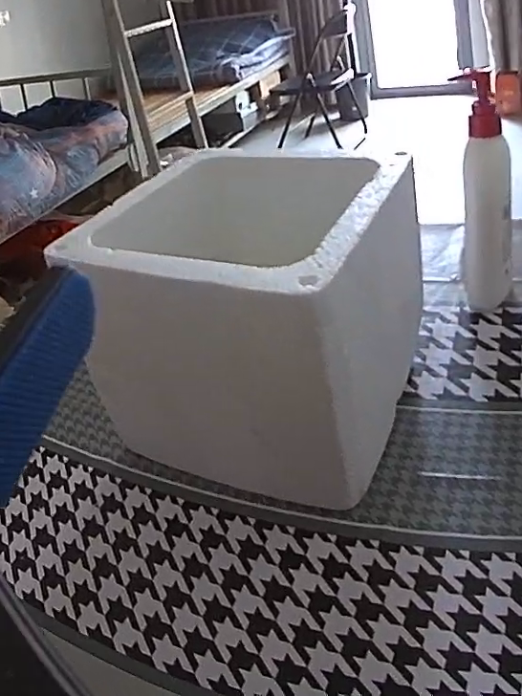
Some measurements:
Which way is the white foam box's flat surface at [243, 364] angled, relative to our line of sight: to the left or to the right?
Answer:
Left
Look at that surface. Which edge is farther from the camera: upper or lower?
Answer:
Lower
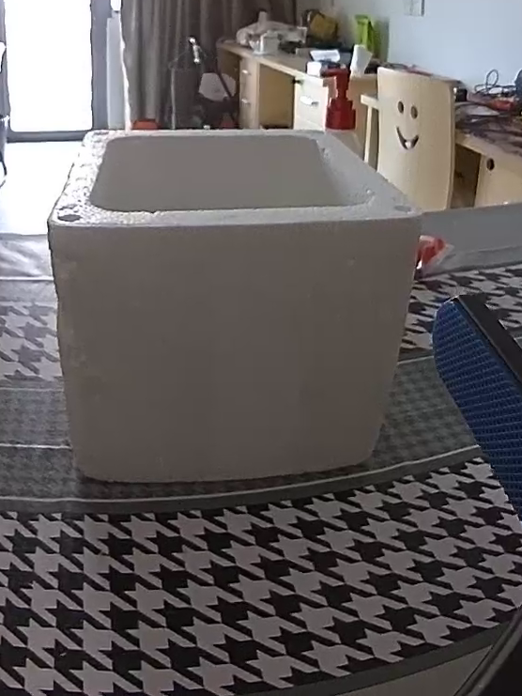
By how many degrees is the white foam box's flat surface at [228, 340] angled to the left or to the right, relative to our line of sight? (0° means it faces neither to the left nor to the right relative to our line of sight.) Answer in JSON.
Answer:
{"direction": "right", "degrees": 9}
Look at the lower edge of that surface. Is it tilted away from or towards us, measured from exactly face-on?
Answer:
Away
